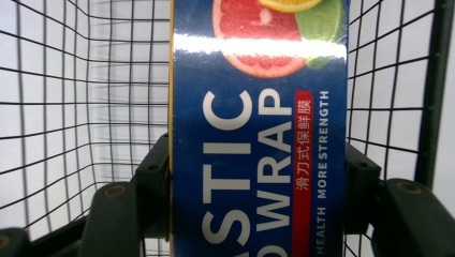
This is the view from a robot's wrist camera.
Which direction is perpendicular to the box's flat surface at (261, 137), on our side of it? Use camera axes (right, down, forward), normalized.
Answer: x=0.00, y=0.03, z=-1.00
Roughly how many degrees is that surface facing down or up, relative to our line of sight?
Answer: Down by 4 deg
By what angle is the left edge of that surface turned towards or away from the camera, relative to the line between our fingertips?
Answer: Away from the camera by 1 deg
